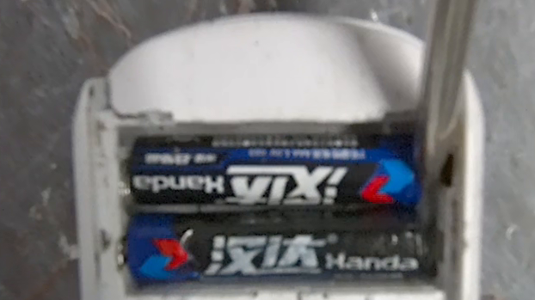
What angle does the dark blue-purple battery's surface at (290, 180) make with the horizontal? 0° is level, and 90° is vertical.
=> 10 degrees
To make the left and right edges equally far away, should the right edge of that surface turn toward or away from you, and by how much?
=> turn it away from me by 1 degree
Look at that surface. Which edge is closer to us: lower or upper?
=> upper
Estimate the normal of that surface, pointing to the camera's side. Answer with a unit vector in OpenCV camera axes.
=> (-0.06, 0.22, -0.97)
